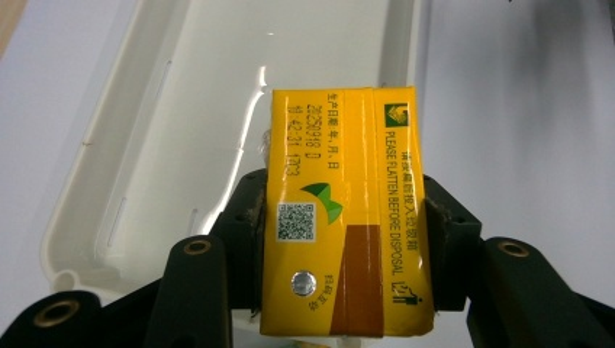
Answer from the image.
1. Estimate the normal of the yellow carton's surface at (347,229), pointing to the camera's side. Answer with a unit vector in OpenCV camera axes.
x=-0.03, y=-0.25, z=-0.97
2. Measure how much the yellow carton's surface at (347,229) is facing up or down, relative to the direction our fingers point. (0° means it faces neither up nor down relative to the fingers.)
Up by 33 degrees.
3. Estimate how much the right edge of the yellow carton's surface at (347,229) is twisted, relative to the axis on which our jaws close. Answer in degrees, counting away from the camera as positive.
-2
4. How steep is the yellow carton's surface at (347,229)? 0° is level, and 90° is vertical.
3 degrees.
